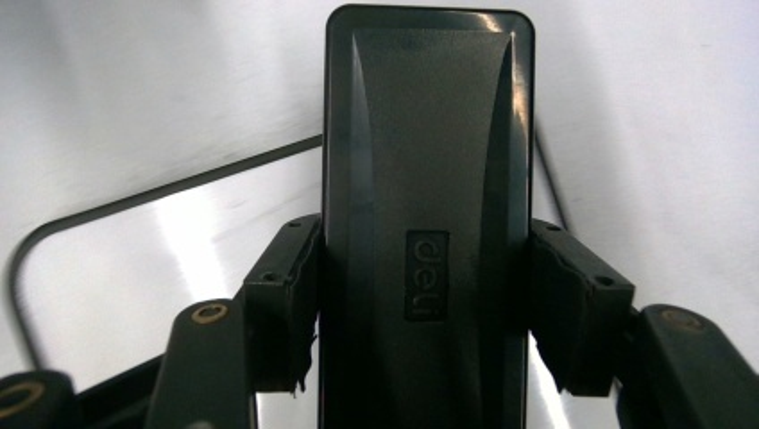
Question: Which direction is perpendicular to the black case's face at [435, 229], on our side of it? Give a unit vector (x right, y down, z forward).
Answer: [0.00, -0.02, -1.00]

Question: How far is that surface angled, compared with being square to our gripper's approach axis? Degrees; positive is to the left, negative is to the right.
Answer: 0

